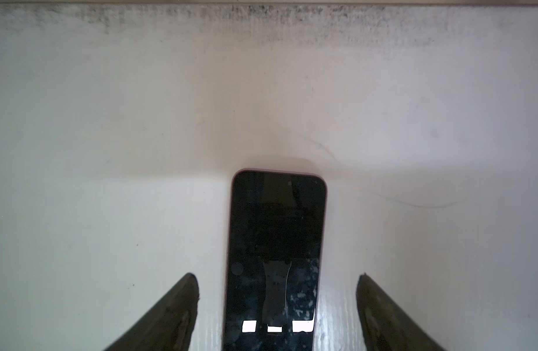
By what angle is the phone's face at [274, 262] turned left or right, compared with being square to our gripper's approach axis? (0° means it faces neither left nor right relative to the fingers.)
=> right by 1°
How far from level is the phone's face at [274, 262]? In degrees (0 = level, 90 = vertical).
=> 2°
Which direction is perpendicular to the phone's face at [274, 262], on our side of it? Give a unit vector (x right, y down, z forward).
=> [-0.03, 0.06, -1.00]
